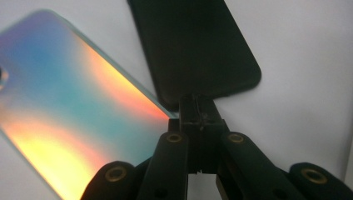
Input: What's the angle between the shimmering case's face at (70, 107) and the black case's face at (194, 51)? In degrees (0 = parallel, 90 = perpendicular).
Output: 2°
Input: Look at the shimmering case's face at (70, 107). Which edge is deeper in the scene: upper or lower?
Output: The upper edge
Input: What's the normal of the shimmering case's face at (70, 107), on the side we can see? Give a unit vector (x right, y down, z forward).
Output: [0.10, -0.33, -0.94]
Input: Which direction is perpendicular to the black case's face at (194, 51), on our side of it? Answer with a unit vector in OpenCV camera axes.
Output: [0.07, -0.31, -0.95]
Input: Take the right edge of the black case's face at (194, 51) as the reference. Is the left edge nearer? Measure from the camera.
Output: Yes
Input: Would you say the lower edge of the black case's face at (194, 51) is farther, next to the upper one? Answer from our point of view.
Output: No
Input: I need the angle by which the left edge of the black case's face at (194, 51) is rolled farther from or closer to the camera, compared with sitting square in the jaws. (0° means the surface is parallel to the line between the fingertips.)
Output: 4° closer to the camera
